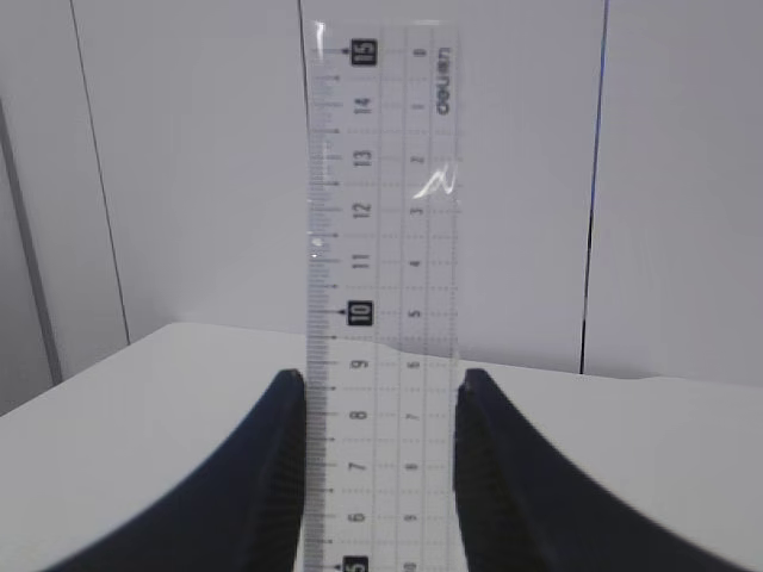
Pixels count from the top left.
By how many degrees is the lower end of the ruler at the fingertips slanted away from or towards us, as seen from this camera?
9 degrees away from us
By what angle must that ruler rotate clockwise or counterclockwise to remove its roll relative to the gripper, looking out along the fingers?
0 degrees
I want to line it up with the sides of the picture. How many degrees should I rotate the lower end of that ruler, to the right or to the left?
0 degrees
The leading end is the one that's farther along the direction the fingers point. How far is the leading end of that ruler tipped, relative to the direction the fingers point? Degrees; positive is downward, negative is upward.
-70
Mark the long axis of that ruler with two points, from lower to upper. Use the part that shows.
(384, 571) and (385, 23)
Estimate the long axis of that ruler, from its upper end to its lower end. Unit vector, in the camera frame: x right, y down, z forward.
(0.00, 0.99, 0.12)
